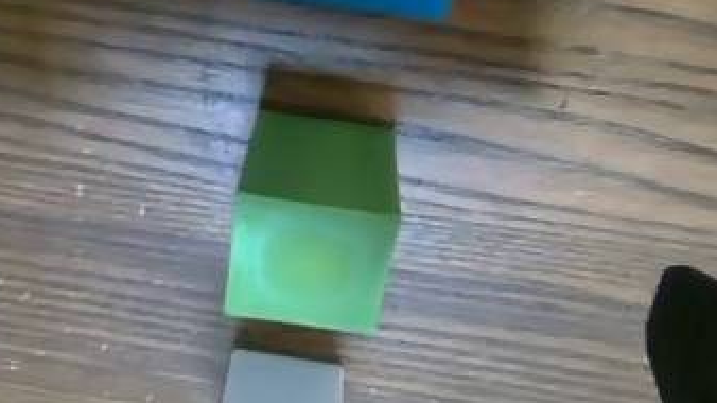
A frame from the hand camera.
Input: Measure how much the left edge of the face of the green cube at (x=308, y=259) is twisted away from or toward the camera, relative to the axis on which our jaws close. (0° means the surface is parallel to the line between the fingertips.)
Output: away by 1 degree
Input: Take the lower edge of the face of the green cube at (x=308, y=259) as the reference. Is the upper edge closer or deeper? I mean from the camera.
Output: closer
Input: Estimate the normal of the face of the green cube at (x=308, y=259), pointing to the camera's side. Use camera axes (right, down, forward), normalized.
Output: (0.02, 0.57, -0.82)
